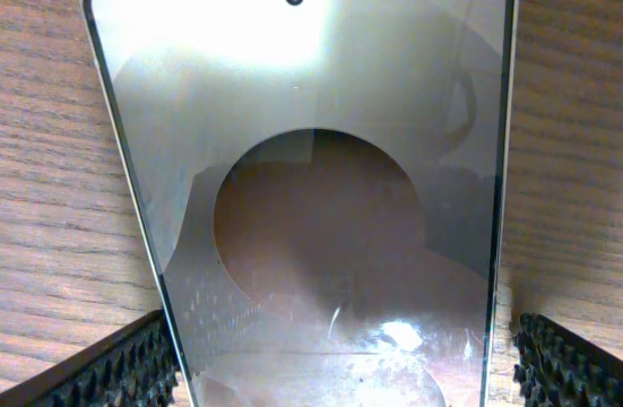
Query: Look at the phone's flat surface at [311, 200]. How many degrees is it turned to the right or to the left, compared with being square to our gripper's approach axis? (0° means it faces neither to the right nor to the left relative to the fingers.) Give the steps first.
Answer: Normal (right, down, forward): (-0.12, 0.34, -0.93)
Fingers: (0.12, -0.44, 0.89)
Result: 0 degrees
